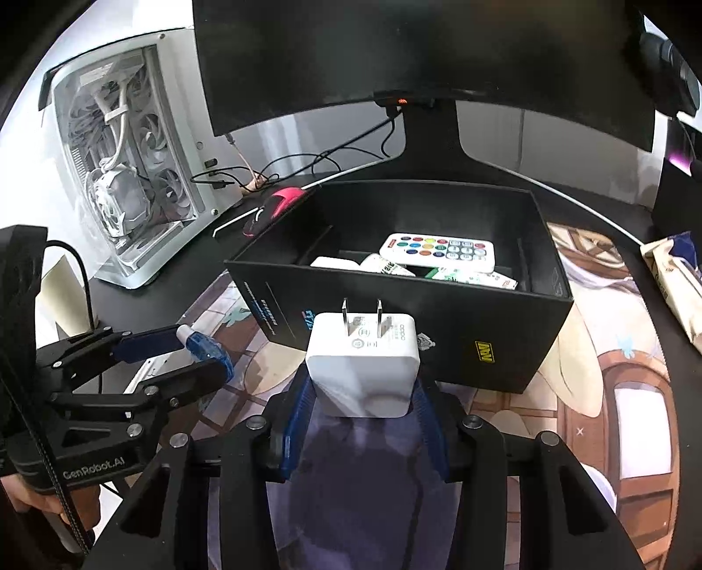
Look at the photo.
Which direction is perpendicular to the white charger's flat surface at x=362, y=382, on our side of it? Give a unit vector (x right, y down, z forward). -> (-0.09, 0.57, -0.81)
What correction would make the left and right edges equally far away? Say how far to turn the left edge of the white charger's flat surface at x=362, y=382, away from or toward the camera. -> Turn it 6 deg toward the camera
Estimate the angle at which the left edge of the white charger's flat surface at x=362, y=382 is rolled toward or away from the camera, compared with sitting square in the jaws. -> 3 deg away
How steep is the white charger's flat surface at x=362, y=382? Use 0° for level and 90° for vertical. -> 85 deg
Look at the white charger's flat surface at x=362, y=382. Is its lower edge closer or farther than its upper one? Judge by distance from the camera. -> Farther
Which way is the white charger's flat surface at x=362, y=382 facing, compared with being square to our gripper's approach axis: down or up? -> Down
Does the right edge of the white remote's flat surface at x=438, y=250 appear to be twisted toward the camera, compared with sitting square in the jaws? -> Yes
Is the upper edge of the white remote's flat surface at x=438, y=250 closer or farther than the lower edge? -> Farther
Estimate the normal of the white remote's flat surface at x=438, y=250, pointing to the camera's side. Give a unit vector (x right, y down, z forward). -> (-0.16, -0.80, -0.58)
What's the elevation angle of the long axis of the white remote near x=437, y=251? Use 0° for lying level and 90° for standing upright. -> 0 deg
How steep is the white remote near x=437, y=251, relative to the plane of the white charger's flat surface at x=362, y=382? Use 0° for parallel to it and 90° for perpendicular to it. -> 19 deg
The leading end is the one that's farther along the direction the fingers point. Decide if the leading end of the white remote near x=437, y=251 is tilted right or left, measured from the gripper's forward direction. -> Left
